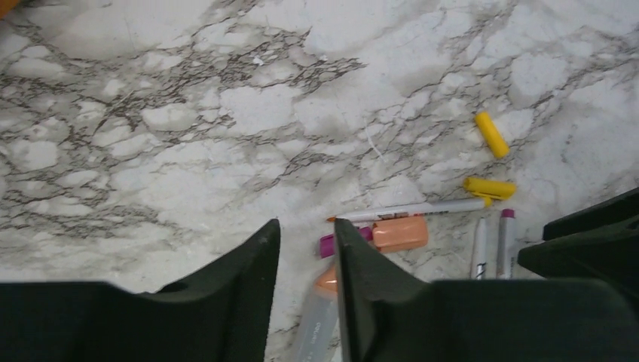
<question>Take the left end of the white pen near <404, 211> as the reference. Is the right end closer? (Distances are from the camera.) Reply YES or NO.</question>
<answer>NO</answer>
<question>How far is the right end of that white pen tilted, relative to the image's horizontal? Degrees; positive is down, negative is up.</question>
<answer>-6</answer>
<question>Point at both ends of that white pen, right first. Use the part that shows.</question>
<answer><491, 202> and <327, 219></answer>
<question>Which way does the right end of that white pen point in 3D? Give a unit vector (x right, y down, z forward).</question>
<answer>x=0.99, y=-0.08, z=0.13</answer>
